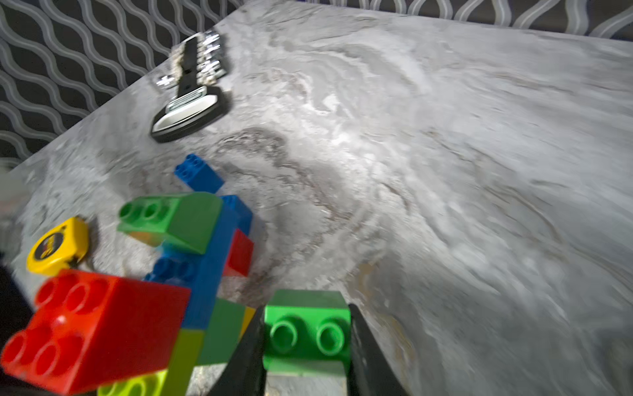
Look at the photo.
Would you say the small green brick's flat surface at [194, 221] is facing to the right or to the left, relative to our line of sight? right
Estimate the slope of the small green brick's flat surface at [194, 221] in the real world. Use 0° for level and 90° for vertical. 87 degrees
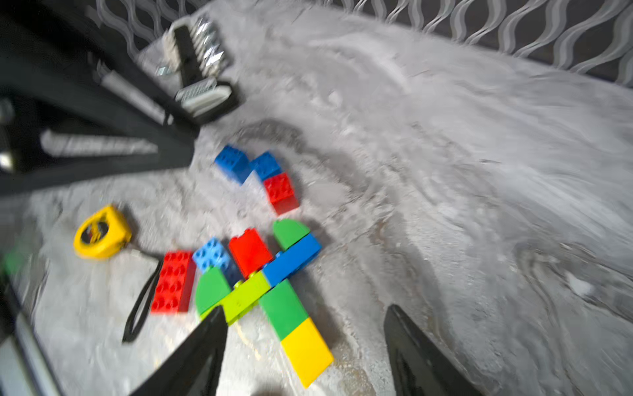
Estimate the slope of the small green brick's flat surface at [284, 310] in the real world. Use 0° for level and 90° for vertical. 12 degrees
